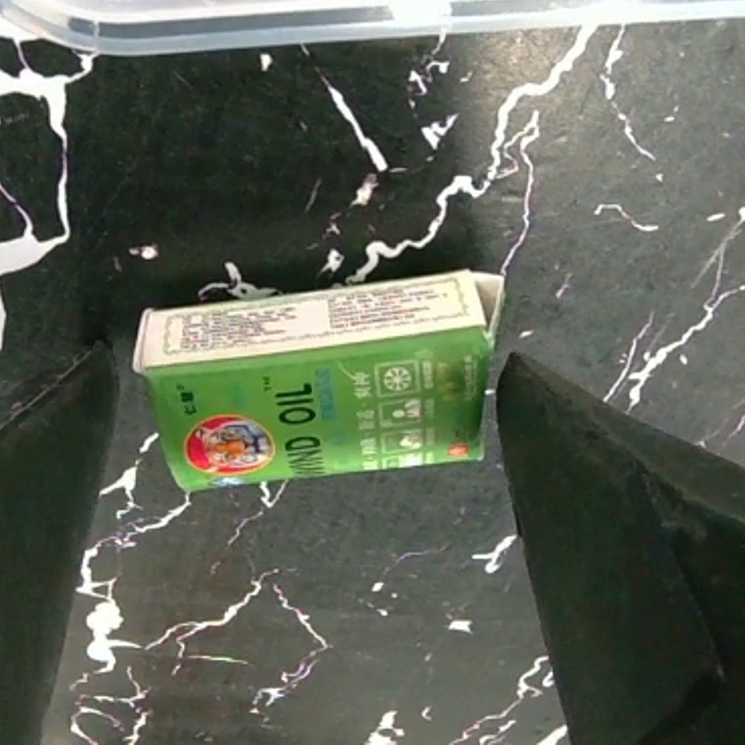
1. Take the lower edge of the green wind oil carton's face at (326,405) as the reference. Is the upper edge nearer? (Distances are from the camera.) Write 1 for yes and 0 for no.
1
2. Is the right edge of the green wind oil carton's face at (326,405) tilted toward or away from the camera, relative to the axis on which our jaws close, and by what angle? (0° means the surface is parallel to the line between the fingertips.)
2 deg away
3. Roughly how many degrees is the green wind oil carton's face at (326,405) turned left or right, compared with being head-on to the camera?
4 deg right
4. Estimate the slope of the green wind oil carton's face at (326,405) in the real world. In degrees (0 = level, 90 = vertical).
5 deg
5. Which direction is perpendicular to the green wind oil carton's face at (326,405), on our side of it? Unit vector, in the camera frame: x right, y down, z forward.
(0.09, 0.65, -0.75)
